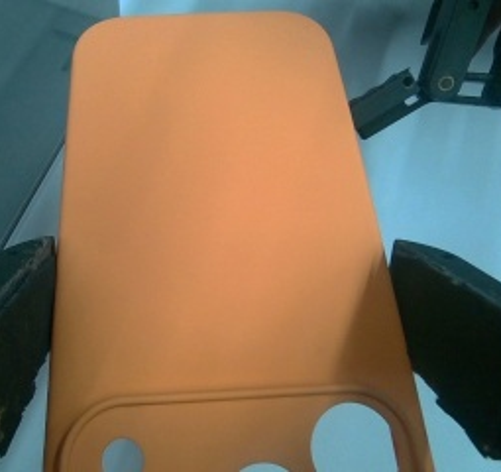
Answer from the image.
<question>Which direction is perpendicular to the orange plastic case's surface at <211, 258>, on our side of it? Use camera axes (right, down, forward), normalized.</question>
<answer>[0.14, -0.40, -0.91]</answer>
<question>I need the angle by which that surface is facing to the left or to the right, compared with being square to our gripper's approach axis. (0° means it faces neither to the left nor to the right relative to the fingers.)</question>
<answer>0°.</answer>
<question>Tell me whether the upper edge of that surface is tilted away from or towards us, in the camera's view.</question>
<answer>Away.</answer>
